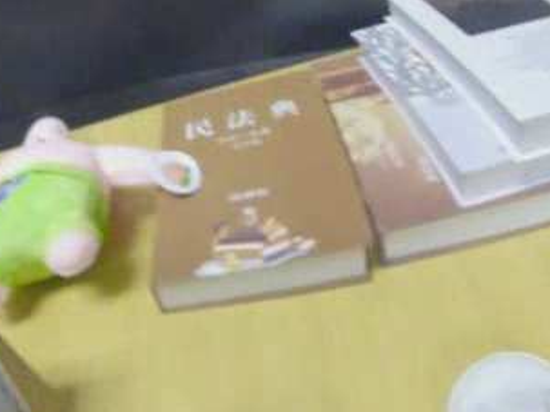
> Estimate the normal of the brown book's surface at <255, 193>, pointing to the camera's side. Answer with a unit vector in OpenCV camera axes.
x=-0.19, y=-0.69, z=-0.70
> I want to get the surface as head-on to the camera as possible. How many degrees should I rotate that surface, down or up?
Turn it down by 46 deg
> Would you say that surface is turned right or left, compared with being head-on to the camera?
Left
